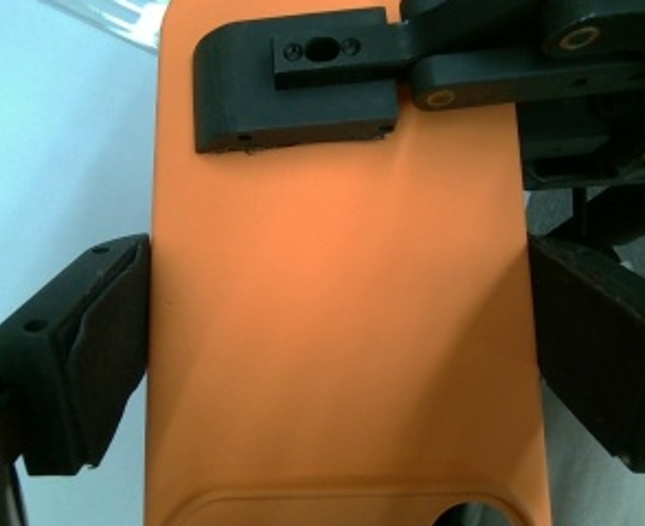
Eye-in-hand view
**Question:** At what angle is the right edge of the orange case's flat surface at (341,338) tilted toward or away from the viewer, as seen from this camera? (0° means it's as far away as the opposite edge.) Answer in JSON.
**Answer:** {"direction": "away", "degrees": 4}

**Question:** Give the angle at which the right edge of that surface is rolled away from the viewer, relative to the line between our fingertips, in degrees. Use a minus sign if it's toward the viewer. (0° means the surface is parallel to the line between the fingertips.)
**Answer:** 0

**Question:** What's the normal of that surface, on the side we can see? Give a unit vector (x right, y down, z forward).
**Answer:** [0.04, -0.18, -0.98]

